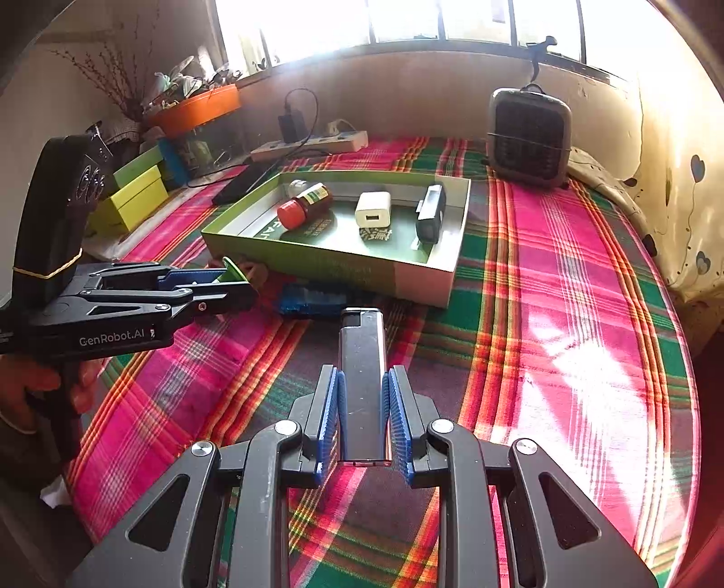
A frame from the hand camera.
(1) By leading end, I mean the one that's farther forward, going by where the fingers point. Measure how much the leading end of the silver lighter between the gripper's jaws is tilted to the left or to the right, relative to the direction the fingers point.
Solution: 0 deg
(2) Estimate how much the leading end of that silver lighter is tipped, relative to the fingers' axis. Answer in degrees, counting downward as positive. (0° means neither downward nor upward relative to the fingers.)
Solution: -35
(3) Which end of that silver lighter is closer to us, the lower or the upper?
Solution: Lower
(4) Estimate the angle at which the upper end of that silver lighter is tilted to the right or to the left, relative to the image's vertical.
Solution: Left by 1 deg
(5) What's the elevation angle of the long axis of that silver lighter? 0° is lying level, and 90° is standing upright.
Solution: 2 deg
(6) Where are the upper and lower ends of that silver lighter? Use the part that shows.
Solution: column 362, row 307 and column 364, row 465
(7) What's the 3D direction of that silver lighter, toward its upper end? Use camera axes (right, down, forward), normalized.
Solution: [-0.01, -0.74, 0.67]
